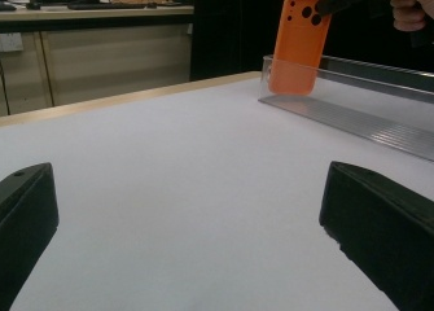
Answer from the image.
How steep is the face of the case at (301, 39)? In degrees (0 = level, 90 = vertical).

81°

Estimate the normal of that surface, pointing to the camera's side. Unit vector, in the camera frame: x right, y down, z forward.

(-0.13, 0.35, -0.93)

